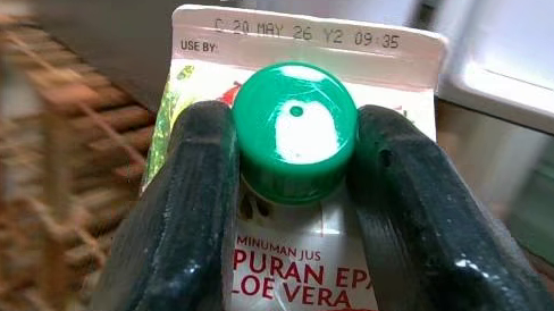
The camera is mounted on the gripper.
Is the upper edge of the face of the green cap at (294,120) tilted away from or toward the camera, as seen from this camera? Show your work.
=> Normal (right, down, forward): [0.09, -0.46, -0.88]
Result: away
